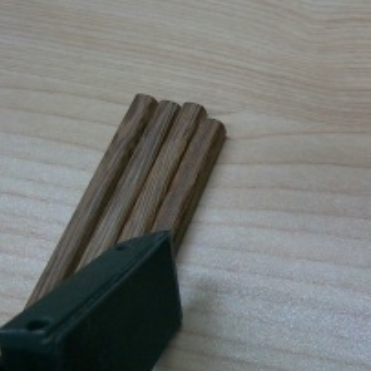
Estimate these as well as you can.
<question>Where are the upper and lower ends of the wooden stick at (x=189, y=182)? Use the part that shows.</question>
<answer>(x=216, y=120) and (x=160, y=245)</answer>
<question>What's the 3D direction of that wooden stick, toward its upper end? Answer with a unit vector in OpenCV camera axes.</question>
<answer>x=0.37, y=-0.85, z=0.39</answer>
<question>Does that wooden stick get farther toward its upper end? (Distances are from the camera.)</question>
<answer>Yes.</answer>
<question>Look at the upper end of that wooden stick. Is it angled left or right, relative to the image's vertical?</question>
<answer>Right.</answer>
